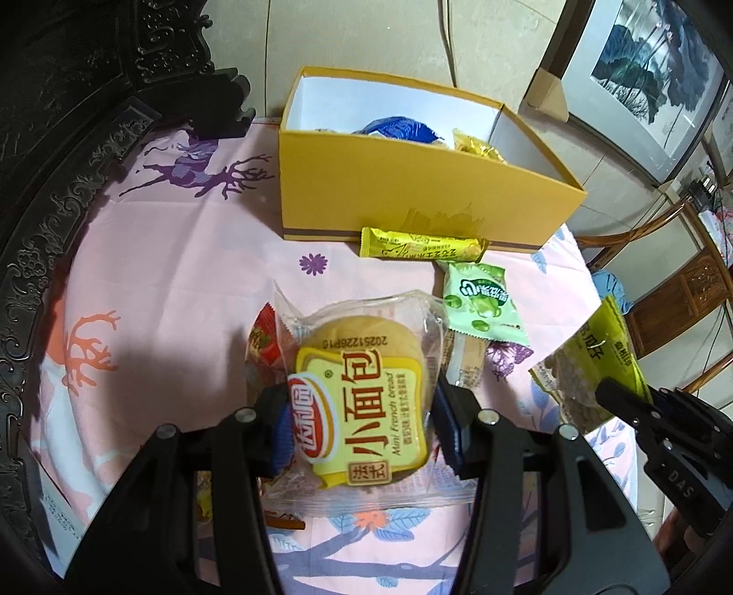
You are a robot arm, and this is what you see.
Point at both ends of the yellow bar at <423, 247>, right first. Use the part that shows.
<488, 253> and <359, 244>
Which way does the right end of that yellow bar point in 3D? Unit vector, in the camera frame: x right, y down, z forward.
[0.99, 0.01, 0.17]
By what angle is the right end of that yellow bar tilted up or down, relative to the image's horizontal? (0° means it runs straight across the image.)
down by 4°
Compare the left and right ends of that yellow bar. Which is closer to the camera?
left
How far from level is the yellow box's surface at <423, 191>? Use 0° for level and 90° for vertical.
90°
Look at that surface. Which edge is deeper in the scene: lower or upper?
lower
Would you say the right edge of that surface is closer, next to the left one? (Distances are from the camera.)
no
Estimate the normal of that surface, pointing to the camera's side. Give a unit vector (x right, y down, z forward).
[0.09, 0.87, -0.49]
